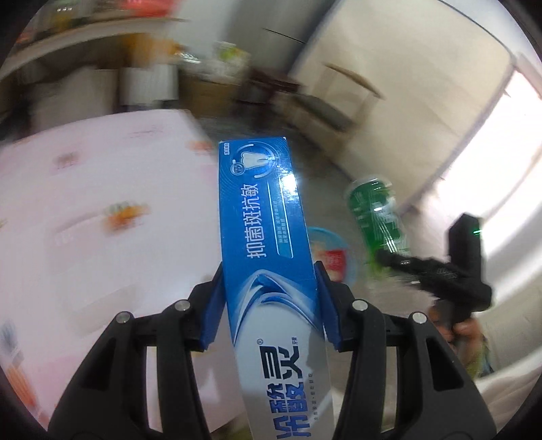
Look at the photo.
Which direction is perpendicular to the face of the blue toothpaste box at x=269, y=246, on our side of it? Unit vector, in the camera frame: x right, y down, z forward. (0.01, -0.43, -0.90)
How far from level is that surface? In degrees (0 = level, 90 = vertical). 24°
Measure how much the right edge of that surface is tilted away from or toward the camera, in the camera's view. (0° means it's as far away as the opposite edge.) 0°
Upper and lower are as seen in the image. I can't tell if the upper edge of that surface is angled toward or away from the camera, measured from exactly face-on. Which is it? away from the camera
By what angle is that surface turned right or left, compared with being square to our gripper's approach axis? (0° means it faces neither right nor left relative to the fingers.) 0°
